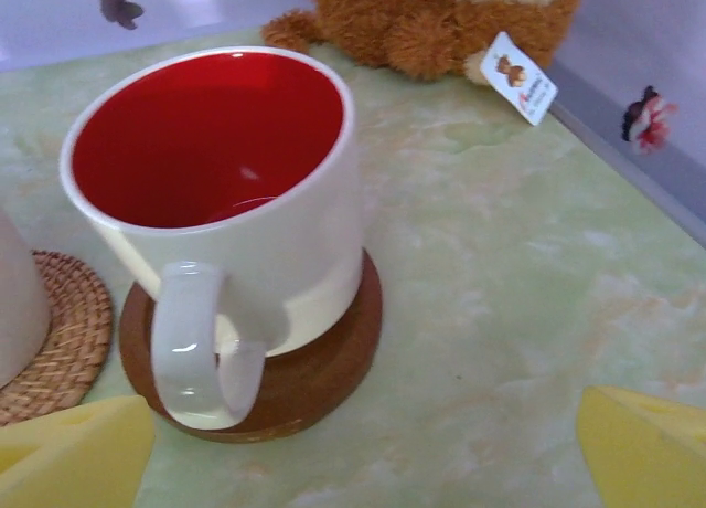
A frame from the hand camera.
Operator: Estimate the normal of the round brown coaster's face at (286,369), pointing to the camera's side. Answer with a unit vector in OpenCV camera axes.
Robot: (-0.04, -0.60, -0.80)
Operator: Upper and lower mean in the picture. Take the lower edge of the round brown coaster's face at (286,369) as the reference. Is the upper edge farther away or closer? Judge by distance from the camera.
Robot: farther away
